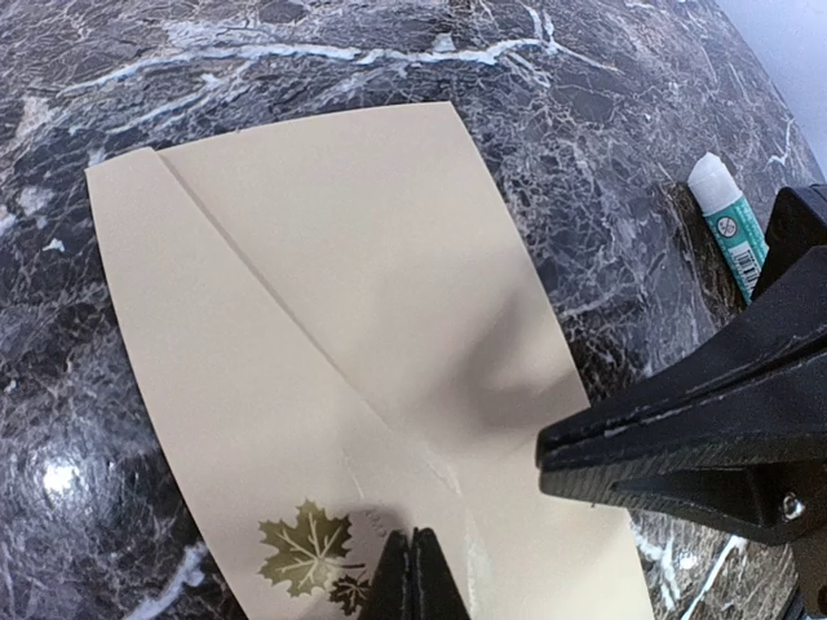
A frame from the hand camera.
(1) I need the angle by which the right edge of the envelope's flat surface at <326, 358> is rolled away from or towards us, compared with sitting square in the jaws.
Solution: Away by 21 degrees.
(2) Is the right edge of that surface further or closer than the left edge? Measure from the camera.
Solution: Further.
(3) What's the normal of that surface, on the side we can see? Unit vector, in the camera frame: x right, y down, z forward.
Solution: (0.36, -0.23, -0.90)
